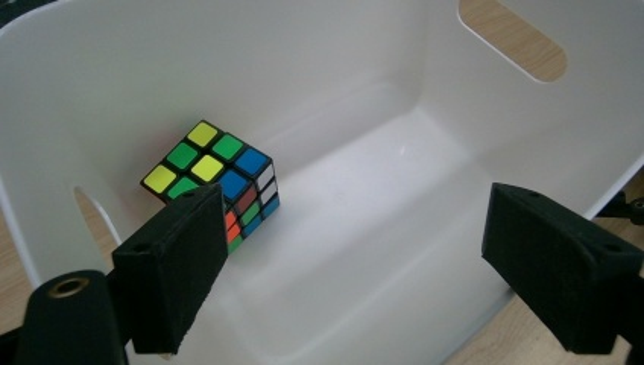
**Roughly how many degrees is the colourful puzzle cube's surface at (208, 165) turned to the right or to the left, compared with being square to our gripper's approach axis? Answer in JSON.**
{"direction": "right", "degrees": 3}

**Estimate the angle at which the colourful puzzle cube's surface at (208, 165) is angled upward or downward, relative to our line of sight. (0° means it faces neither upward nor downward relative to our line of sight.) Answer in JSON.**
{"direction": "up", "degrees": 30}

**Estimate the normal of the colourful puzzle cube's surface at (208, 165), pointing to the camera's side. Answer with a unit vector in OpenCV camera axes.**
[0.04, -0.44, -0.90]

